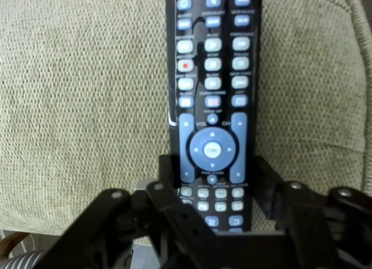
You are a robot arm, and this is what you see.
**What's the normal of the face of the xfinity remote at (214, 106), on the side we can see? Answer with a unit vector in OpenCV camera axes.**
(-0.02, 0.20, -0.98)

